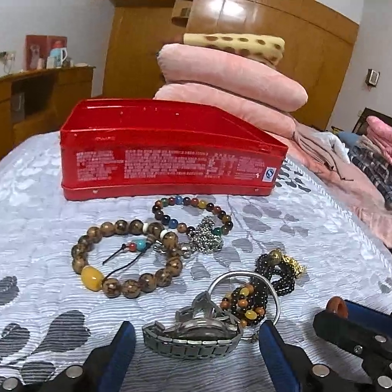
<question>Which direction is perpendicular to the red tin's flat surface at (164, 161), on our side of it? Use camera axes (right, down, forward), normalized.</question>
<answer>[0.34, 0.51, -0.79]</answer>
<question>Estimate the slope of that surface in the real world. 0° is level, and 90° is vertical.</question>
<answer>90°</answer>
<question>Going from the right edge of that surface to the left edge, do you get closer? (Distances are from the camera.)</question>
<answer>Yes</answer>
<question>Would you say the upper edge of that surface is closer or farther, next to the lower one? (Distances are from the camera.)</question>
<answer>Closer</answer>
